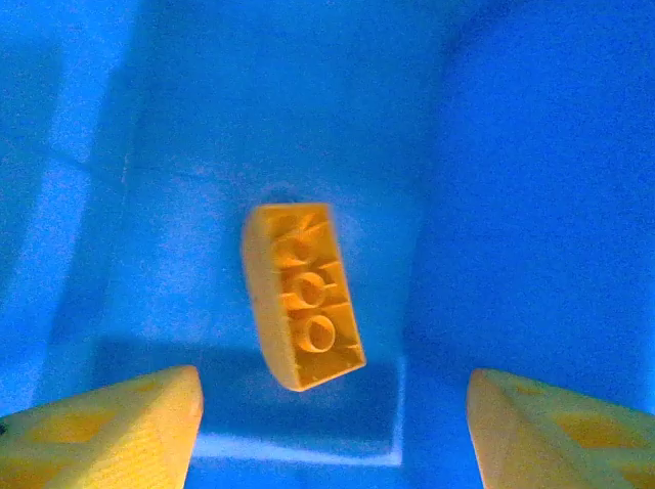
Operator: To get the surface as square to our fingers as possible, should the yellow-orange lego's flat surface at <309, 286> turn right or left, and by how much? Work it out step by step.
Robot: Normal (right, down, forward): x=0.33, y=-0.10, z=-0.94
Fingers: x=0.02, y=-0.46, z=0.89
Result: Turn it 24° left.
